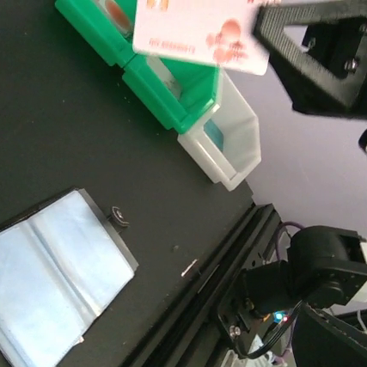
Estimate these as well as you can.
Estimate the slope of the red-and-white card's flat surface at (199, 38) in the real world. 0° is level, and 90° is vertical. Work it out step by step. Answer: Normal (right, down, forward): x=0.38, y=0.26, z=-0.89
Up: x=0.77, y=-0.43, z=-0.47
Result: 54°
